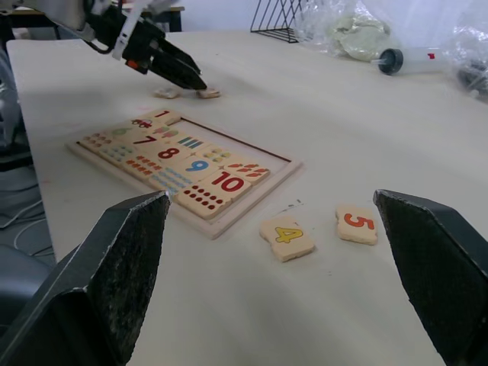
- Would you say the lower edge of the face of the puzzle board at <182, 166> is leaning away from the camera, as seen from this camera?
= No.
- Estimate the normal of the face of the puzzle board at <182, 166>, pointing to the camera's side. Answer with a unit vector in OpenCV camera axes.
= x=0.04, y=-0.81, z=-0.59
